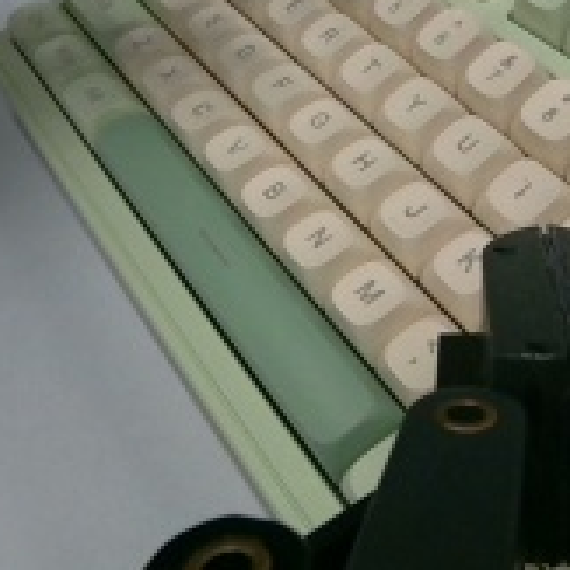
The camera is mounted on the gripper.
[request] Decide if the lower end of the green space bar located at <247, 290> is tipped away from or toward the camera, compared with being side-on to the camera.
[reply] toward
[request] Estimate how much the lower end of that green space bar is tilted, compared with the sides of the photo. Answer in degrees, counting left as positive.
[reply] -39
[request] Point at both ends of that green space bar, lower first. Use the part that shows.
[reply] <375, 448> and <112, 120>
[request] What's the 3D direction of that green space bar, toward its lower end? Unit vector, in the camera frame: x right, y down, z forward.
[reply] [0.50, 0.60, -0.62]
